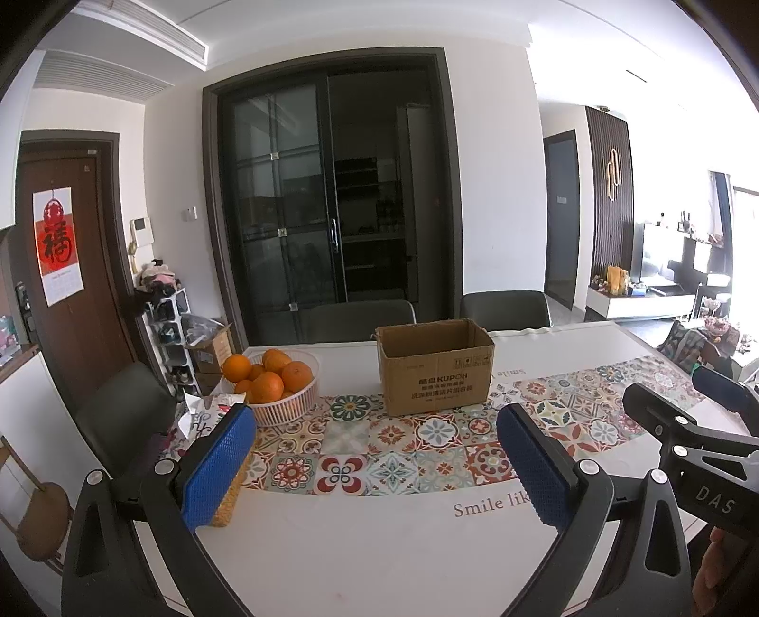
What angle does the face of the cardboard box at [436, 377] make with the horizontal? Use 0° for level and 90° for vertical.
89°.
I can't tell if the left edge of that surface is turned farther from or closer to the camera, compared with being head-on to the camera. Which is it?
Closer.
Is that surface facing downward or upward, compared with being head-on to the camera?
Down.
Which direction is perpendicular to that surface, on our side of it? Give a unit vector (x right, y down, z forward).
[0.09, 0.34, -0.93]
